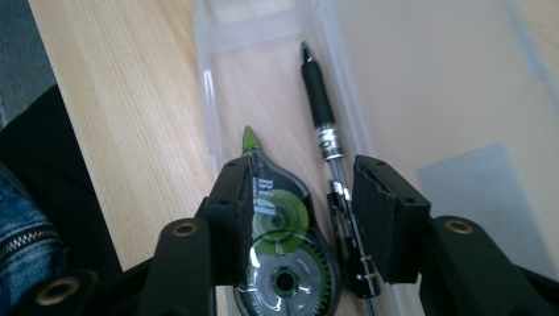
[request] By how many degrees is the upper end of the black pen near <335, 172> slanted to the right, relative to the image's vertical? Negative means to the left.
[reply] -12
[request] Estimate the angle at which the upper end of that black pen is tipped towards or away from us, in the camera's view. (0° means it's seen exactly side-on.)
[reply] 11 degrees away
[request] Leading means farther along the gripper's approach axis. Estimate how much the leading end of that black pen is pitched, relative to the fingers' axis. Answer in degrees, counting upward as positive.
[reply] 59
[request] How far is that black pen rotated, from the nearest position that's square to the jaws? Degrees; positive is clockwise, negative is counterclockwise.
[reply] -11
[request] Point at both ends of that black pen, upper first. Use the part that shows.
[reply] <306, 41> and <366, 314>
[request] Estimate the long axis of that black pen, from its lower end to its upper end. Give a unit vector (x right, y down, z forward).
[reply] [-0.17, -0.96, 0.24]
